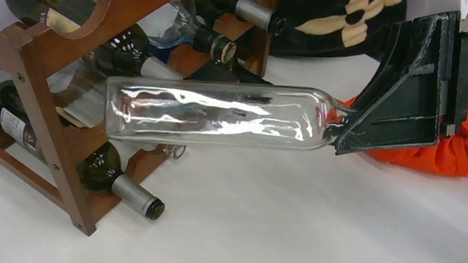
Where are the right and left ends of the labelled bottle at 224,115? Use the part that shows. 346,122 and 105,108
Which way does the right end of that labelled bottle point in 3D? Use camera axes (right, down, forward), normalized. [0.99, 0.06, 0.12]
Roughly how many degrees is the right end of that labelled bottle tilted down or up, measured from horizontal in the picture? Down by 3 deg.
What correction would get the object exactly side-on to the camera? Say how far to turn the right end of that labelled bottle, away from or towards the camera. Turn it towards the camera by 6 deg.
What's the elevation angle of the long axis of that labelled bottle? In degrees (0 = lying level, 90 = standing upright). 3 deg.
